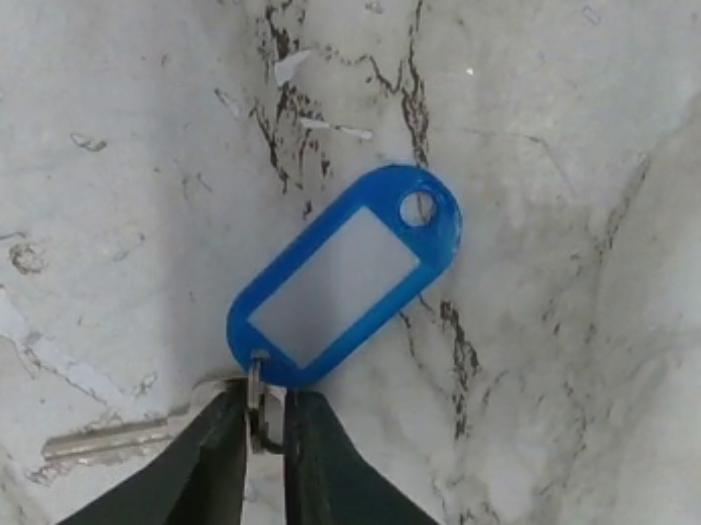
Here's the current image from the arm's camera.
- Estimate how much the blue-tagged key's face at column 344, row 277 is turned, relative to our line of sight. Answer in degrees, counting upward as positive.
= -23
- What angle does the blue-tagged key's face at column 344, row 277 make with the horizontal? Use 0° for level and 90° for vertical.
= 2°.
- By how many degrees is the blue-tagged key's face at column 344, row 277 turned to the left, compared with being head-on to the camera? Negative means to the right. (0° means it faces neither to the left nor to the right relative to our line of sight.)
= 0
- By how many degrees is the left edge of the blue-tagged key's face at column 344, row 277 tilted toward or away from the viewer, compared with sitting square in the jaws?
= Away from the viewer by 3°.
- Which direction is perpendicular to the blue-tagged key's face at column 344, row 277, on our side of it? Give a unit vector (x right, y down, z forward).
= x=0.01, y=0.38, z=-0.93
